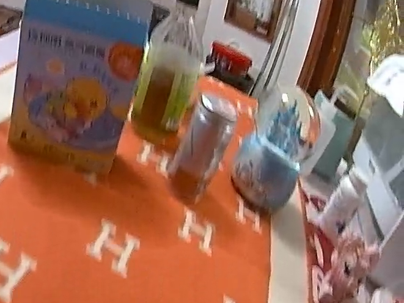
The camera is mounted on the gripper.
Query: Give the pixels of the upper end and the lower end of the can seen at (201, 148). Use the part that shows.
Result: (220, 97) and (179, 198)
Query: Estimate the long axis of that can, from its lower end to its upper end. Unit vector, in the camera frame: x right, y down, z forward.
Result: (0.40, -0.83, -0.40)
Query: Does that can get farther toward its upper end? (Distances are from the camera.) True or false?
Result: false
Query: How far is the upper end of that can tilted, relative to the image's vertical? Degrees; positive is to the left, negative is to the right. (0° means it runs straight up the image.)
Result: -22
